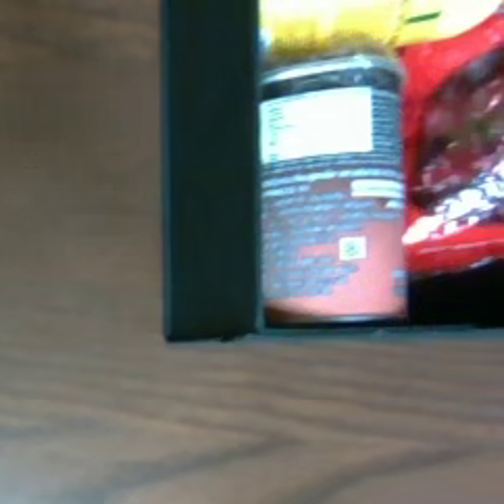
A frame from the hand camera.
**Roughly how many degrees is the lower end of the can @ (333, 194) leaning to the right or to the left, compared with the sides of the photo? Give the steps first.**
Ends: lower (330, 323); upper (337, 55)
Result: Left by 2 degrees

